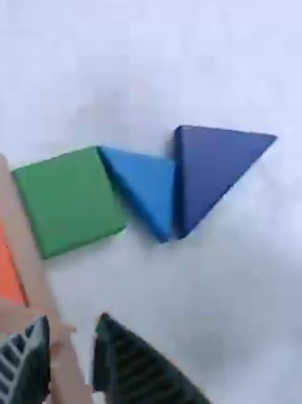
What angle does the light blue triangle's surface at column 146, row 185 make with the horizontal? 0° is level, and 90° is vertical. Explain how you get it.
Normal (right, down, forward): (0.38, -0.26, -0.89)
Up: (0.33, -0.20, -0.92)
Result: 5°
